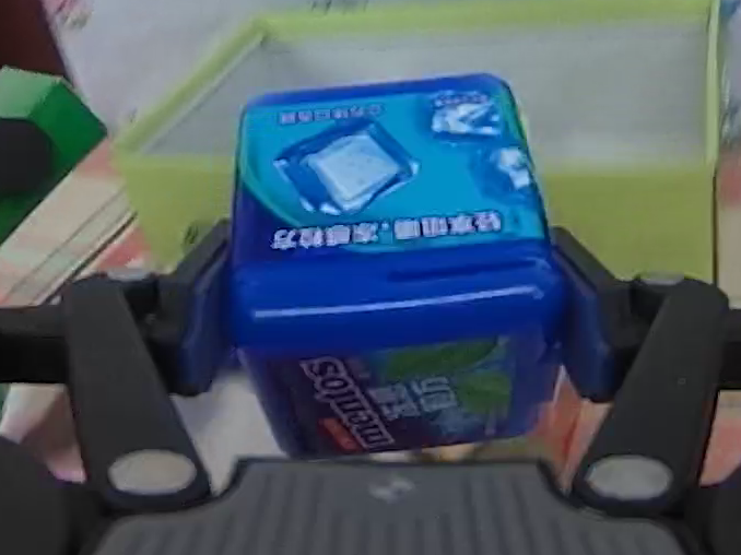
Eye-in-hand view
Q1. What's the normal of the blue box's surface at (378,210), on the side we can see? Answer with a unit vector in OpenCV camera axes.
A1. [-0.10, -0.57, -0.81]

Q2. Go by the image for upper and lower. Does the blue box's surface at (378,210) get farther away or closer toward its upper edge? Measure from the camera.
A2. farther away

